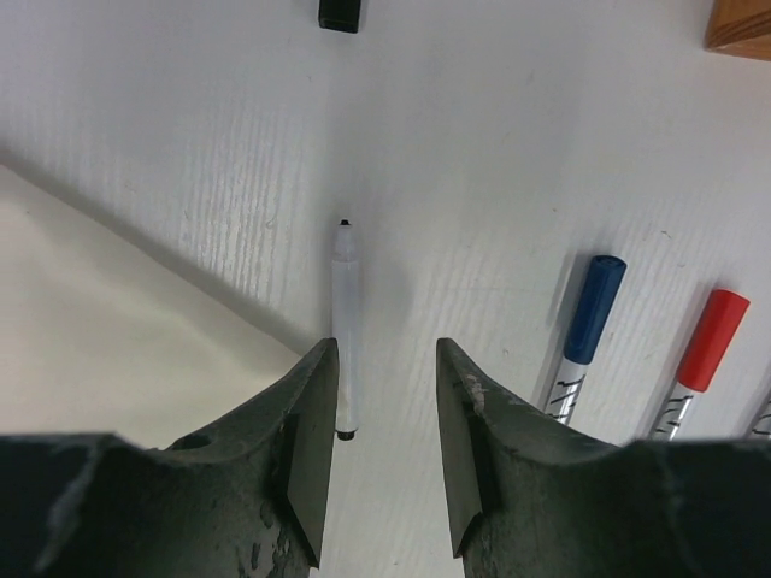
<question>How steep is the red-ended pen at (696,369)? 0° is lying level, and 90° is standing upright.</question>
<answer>2°.</answer>
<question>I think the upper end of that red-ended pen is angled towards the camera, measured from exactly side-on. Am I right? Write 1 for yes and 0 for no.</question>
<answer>1</answer>
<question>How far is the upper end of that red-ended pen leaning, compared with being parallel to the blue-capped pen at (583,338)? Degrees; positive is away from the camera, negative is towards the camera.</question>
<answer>3</answer>
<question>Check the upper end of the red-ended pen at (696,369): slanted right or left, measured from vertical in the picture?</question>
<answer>Right.</answer>
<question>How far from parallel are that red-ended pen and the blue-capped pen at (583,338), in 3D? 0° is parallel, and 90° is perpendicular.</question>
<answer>5°.</answer>
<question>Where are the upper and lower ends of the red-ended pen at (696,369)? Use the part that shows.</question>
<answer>(735,293) and (659,442)</answer>
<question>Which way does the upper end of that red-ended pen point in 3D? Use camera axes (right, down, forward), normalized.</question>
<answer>x=0.28, y=-0.92, z=-0.27</answer>
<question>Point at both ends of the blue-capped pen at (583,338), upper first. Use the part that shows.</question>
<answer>(611,255) and (555,420)</answer>
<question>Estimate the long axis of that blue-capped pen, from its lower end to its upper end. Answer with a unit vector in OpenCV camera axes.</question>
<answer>x=0.20, y=-0.94, z=-0.28</answer>
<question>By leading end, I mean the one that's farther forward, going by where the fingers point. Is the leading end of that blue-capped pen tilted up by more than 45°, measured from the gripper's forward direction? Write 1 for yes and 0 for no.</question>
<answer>1</answer>
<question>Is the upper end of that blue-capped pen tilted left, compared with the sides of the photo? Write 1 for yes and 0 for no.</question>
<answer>0</answer>
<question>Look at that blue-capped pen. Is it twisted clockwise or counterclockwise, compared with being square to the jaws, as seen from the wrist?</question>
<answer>Clockwise.</answer>
